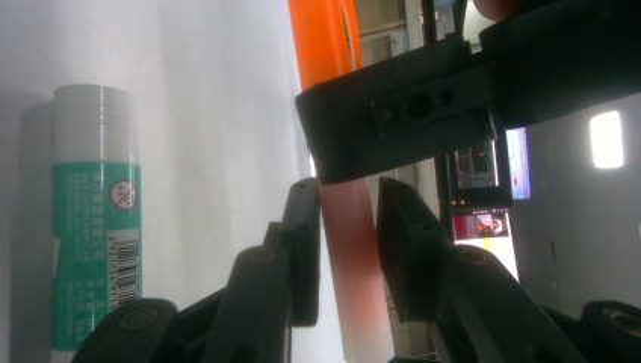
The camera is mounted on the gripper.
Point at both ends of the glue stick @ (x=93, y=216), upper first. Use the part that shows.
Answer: (x=97, y=85) and (x=89, y=355)
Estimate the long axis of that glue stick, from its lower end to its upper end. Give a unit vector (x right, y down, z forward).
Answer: x=-0.04, y=-0.99, z=0.10
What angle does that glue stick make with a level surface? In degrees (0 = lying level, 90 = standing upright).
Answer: 0°
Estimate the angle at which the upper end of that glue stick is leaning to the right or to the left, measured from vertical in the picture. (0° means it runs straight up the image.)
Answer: 2° to the right
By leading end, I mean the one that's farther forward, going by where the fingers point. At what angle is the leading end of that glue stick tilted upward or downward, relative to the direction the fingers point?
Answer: 67° upward
